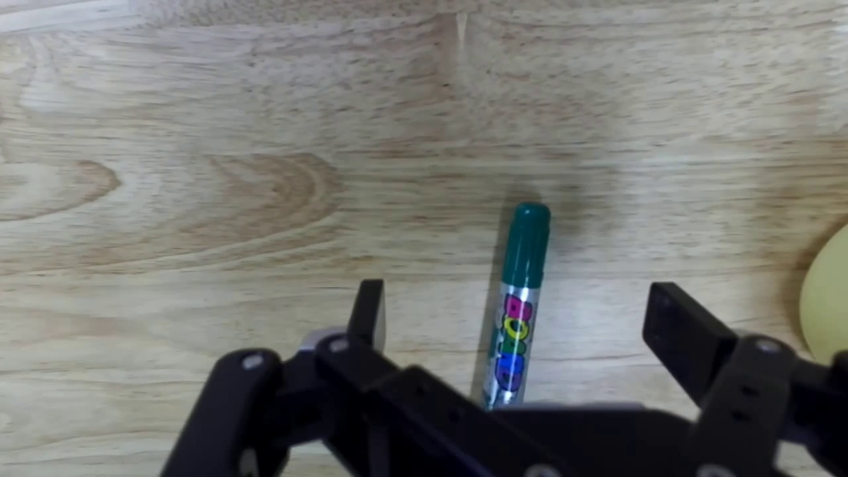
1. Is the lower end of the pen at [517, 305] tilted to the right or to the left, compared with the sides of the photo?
Left
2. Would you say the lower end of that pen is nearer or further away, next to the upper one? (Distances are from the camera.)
Further away
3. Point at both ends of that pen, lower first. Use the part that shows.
[497, 411] and [535, 202]
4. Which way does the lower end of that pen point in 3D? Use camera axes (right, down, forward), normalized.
x=-0.13, y=0.97, z=0.18
